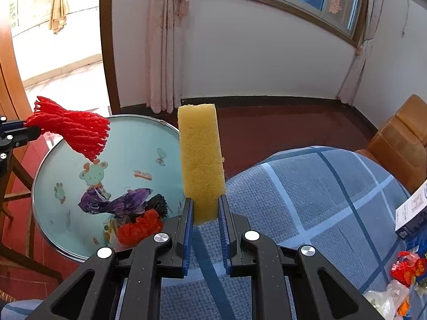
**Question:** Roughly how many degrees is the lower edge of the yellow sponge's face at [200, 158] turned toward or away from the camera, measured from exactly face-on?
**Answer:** 9° toward

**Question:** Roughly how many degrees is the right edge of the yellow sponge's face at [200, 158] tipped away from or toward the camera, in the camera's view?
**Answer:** 1° away

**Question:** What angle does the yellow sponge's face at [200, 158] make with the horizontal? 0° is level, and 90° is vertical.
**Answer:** 31°

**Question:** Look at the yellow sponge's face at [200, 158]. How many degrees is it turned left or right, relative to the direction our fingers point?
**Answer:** 1° right

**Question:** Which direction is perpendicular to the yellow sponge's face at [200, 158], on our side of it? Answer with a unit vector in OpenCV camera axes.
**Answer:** x=0.08, y=-0.15, z=-0.99

